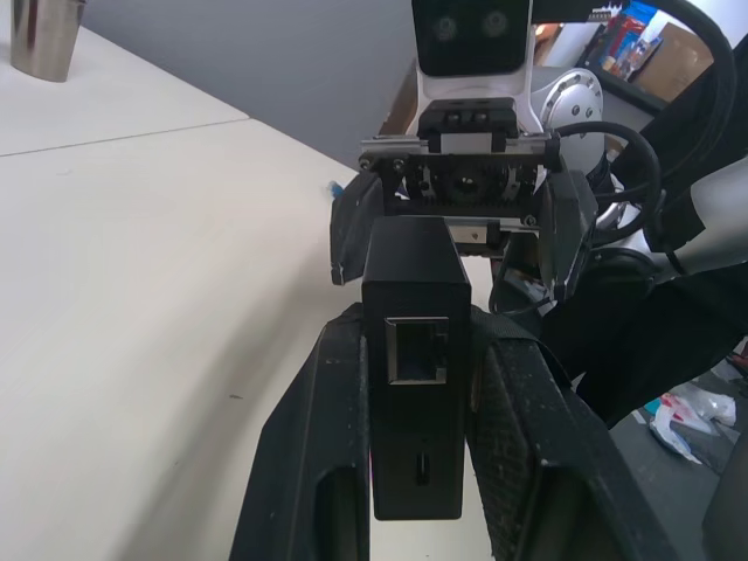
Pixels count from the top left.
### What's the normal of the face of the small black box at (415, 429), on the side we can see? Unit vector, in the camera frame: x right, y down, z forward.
x=-0.12, y=0.30, z=-0.95

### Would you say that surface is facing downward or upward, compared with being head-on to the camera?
Down

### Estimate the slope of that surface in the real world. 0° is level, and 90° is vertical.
84 deg

